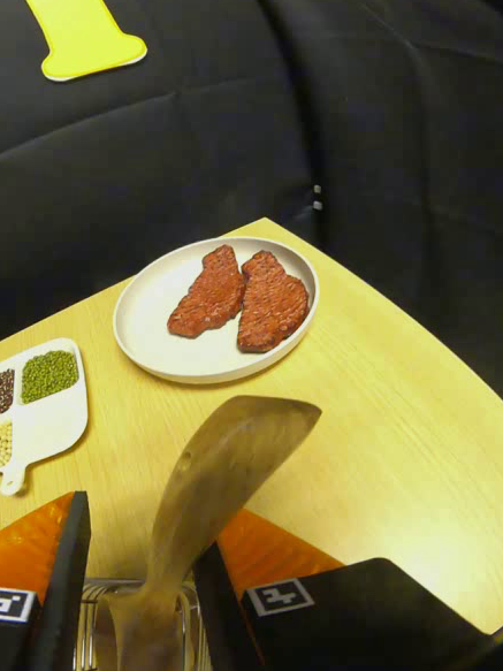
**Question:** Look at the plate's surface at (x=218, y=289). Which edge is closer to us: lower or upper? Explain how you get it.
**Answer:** Normal (right, down, forward): x=-0.30, y=-0.62, z=-0.72
Result: Lower

